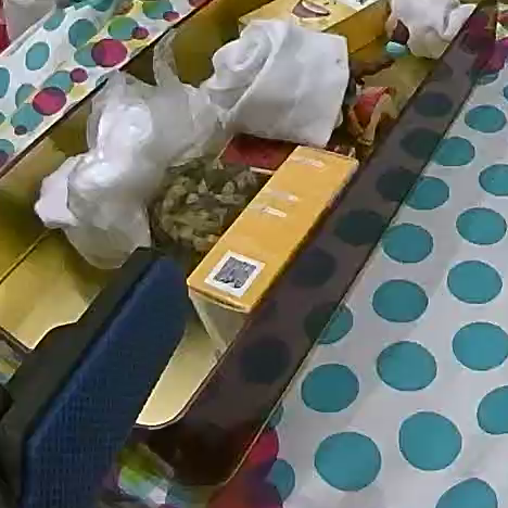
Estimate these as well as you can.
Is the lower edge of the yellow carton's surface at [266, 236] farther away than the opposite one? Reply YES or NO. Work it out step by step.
Normal (right, down, forward): x=-0.20, y=-0.65, z=-0.73
Result: NO

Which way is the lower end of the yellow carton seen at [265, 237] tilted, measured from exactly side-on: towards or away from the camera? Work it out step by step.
Ends: lower [196, 329]; upper [334, 145]
Axis, upper to lower (right, down, forward): x=-0.54, y=0.71, z=-0.46
Result: towards the camera

